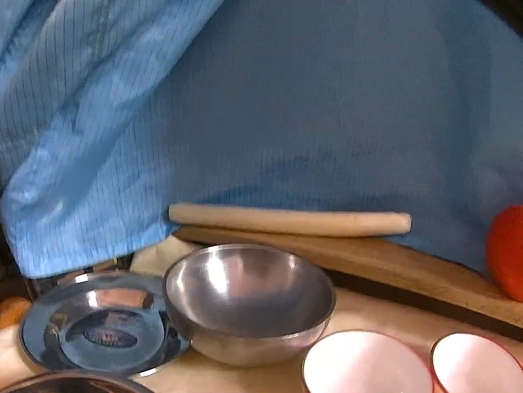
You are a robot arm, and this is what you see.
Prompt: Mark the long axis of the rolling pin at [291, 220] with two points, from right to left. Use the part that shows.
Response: [410, 232] and [169, 218]

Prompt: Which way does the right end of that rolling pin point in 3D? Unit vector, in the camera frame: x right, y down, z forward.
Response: x=0.97, y=0.00, z=-0.24

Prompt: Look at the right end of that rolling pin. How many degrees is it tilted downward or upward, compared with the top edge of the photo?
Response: Down by 3°.

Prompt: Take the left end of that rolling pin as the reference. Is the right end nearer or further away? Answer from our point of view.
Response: Nearer.

